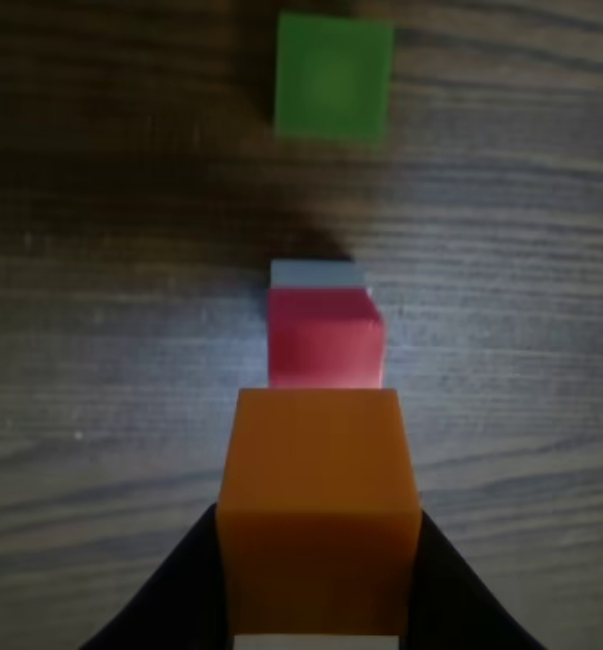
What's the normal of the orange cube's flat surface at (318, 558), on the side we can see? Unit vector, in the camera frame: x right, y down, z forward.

[-0.01, 0.35, -0.94]

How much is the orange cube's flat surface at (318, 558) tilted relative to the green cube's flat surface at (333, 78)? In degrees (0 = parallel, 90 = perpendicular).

5 deg

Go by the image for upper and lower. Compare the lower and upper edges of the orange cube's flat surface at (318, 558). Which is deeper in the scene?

the lower edge

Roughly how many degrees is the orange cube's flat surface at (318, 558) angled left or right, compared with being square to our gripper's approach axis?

right by 4 deg

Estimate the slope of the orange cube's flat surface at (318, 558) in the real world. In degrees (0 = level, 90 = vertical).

5 deg

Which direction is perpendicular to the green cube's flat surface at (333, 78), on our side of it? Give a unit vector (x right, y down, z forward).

[0.08, 0.34, -0.94]

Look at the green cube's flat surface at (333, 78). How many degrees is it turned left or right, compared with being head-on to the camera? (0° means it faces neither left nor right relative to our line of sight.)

right by 8 deg

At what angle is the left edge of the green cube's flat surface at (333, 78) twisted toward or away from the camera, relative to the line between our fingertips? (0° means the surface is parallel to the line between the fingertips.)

toward the camera by 9 deg

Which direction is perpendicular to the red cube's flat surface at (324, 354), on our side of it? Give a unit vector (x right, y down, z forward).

[-0.01, 0.31, -0.95]

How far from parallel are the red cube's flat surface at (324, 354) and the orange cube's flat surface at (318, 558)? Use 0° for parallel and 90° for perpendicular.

3 deg

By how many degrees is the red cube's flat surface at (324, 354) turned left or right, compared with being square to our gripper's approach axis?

right by 4 deg

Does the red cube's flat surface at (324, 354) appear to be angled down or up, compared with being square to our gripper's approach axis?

up

